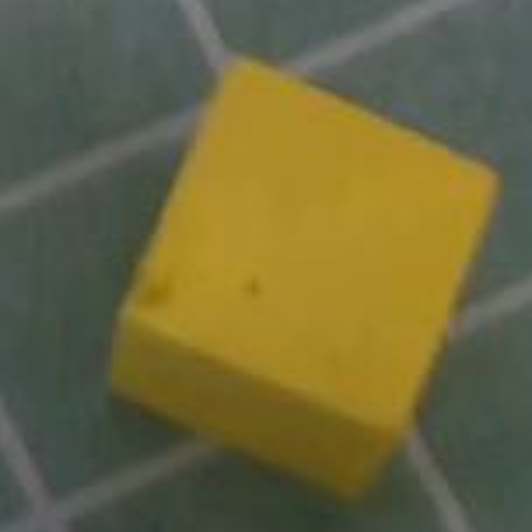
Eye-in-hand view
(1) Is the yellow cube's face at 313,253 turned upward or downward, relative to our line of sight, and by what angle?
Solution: upward by 21 degrees
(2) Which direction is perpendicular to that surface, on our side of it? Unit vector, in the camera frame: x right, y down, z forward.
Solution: x=0.09, y=-0.36, z=-0.93
